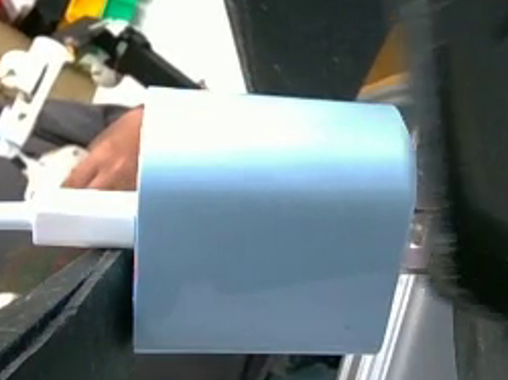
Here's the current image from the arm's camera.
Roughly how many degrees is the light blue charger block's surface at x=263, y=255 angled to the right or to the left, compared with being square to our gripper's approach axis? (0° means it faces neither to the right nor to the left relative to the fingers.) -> Right by 7 degrees
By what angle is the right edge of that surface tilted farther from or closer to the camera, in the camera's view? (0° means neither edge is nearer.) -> Farther by 2 degrees
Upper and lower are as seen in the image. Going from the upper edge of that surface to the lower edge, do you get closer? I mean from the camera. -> No
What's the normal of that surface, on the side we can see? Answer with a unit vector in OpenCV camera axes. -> x=0.01, y=0.47, z=-0.88
